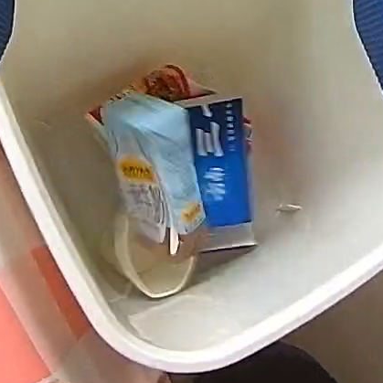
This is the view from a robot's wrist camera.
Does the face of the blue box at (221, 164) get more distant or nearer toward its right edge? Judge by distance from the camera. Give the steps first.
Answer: Normal (right, down, forward): (0.18, 0.21, -0.96)
Result: More distant
